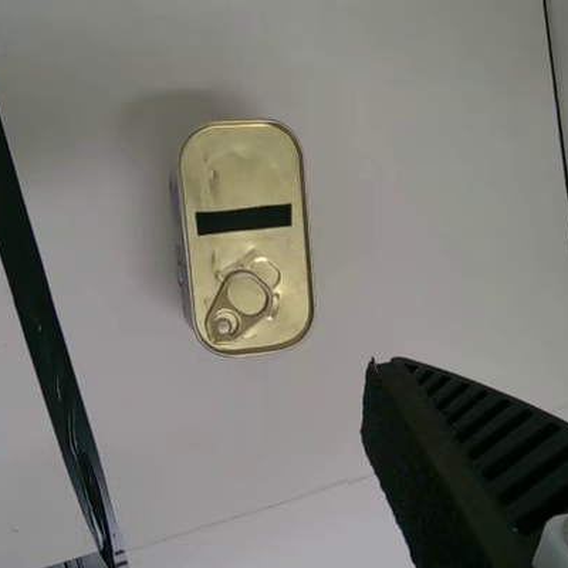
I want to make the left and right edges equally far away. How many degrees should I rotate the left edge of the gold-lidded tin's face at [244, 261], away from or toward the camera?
Turn it away from the camera by 13 degrees.
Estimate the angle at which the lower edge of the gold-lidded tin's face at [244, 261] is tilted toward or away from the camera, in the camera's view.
Toward by 2 degrees.
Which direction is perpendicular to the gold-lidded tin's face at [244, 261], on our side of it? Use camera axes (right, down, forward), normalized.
[0.30, 0.01, -0.95]
